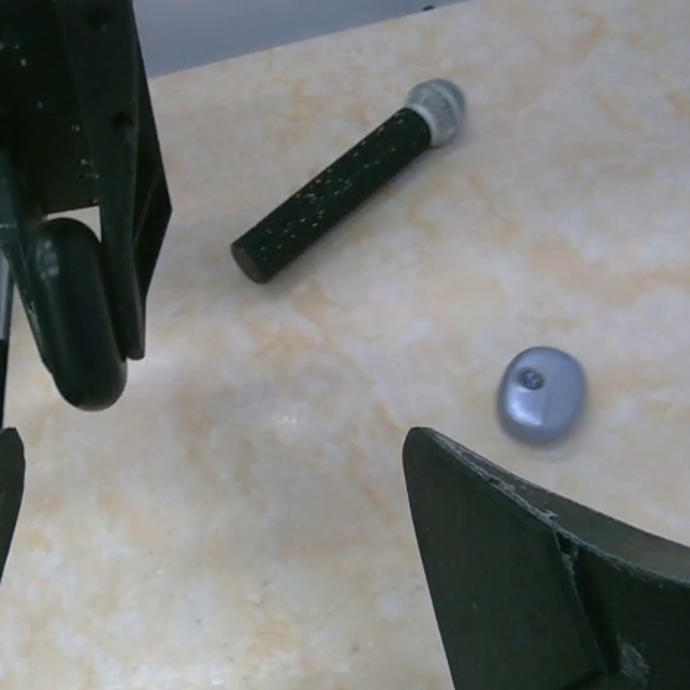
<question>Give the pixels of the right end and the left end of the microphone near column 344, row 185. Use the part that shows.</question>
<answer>column 461, row 91 and column 241, row 269</answer>
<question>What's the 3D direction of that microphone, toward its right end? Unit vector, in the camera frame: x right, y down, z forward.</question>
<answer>x=0.70, y=-0.63, z=0.34</answer>
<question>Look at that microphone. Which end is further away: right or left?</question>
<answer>the right end</answer>
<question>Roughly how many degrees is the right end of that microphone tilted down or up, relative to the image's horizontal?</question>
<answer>39 degrees up</answer>
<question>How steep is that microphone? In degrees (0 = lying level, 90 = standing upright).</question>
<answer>1 degree</answer>
